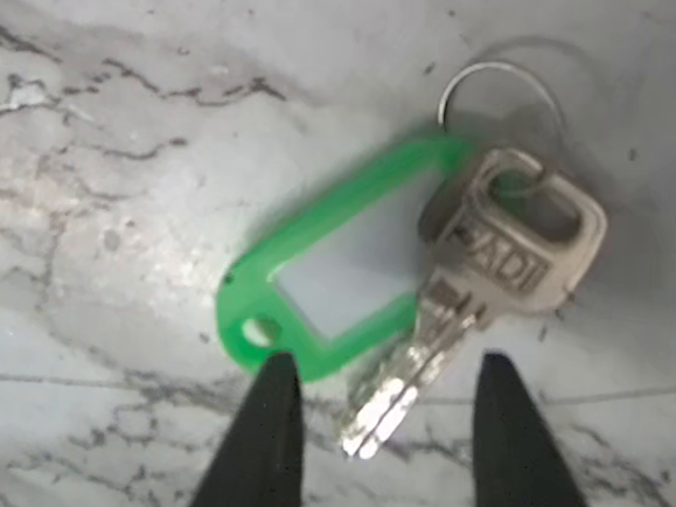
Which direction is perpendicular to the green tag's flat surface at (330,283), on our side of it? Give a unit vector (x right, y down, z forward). x=-0.15, y=0.43, z=-0.89
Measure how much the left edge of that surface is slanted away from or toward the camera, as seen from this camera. away from the camera by 11°
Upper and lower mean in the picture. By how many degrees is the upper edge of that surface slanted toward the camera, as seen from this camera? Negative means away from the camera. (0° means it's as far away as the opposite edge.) 28
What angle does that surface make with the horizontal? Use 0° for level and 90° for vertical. 4°
